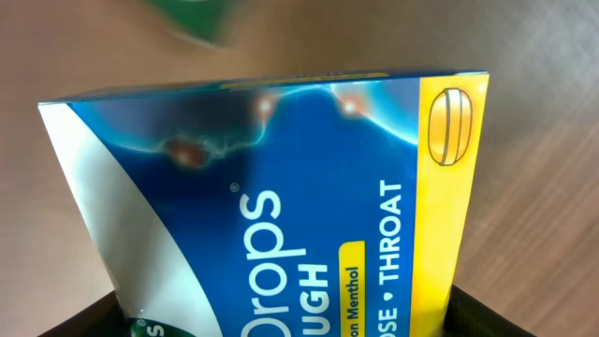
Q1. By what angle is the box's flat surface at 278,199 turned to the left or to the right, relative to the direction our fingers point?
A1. right by 1 deg

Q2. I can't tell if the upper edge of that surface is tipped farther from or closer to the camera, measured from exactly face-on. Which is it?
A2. closer

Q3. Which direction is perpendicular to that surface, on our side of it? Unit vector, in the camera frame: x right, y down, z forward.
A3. [0.03, 0.28, -0.96]

